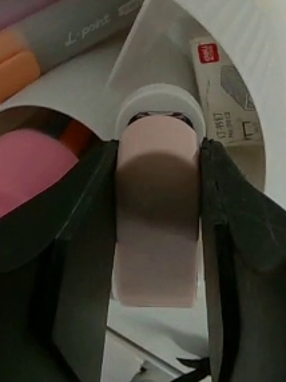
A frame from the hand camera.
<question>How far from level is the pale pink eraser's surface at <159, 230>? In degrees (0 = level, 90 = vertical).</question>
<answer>18 deg</answer>
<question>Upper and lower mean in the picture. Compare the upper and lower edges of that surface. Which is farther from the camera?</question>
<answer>Lower</answer>
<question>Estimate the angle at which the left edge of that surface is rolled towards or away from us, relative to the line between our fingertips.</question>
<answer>0 deg</answer>
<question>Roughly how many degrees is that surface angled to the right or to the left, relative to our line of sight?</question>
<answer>Left by 2 deg</answer>
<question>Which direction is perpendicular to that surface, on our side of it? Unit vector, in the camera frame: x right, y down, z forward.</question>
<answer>[-0.06, 0.41, -0.91]</answer>
